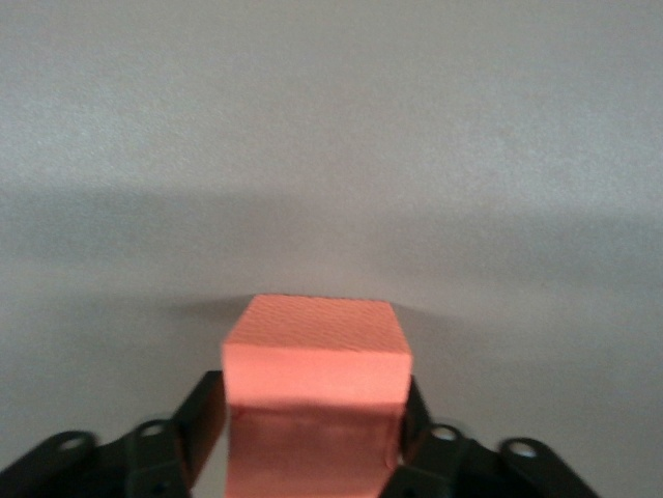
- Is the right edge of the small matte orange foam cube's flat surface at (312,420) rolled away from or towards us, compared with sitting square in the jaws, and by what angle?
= 0°
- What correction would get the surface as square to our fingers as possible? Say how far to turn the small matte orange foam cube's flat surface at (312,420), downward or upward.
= Turn it upward by 10°
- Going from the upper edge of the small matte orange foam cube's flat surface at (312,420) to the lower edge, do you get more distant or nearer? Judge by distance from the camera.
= More distant
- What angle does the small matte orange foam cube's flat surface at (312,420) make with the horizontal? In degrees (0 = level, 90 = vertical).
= 6°
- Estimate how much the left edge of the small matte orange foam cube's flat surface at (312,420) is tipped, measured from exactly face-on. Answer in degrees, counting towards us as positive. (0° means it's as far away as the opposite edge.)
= -3
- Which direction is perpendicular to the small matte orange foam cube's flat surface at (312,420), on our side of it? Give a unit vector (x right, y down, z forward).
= x=0.00, y=0.24, z=-0.97
